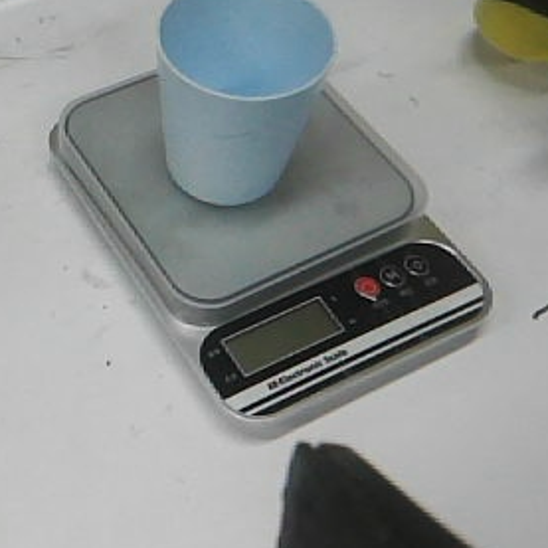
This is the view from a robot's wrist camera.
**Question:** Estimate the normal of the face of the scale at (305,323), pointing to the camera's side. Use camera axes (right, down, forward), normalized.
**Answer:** [0.22, -0.51, -0.83]

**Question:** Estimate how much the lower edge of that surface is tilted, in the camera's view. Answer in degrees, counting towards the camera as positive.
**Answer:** 29

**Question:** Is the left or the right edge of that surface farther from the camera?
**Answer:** right

